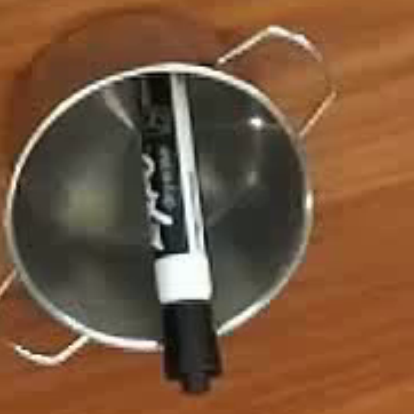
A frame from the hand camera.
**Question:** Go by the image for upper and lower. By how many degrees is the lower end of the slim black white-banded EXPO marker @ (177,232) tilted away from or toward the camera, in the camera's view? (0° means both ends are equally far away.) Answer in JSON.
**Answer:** {"direction": "toward", "degrees": 10}

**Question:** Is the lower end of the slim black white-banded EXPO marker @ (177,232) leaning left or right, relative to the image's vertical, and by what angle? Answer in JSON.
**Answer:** {"direction": "right", "degrees": 6}

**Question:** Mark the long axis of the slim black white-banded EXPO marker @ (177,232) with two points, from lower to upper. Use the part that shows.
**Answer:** (194,393) and (159,73)

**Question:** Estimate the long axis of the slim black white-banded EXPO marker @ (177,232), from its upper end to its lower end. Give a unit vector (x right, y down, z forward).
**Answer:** (0.11, 0.98, -0.18)

